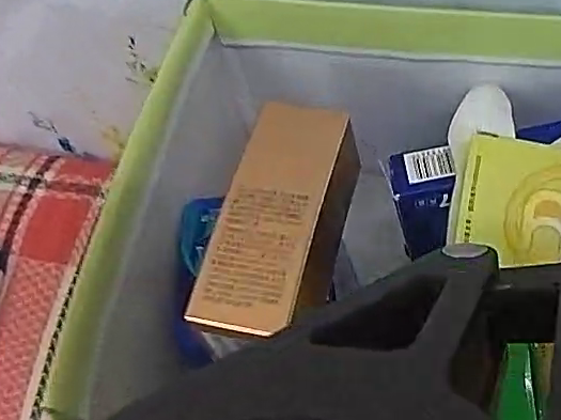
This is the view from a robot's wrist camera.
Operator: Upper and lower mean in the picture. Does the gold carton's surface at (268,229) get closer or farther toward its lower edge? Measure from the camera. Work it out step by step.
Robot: Normal (right, down, forward): (-0.24, -0.61, -0.76)
Result: closer
